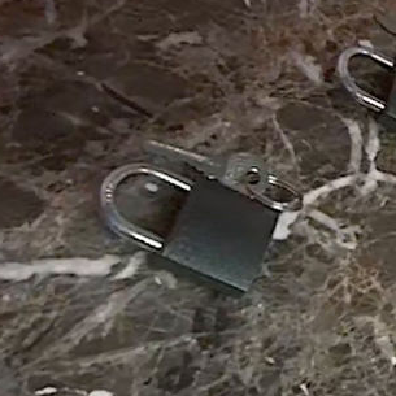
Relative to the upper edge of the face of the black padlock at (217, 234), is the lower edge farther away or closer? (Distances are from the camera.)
Closer.
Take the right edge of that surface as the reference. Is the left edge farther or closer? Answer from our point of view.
Closer.
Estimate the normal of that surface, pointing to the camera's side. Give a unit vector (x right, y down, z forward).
[0.31, -0.37, -0.87]
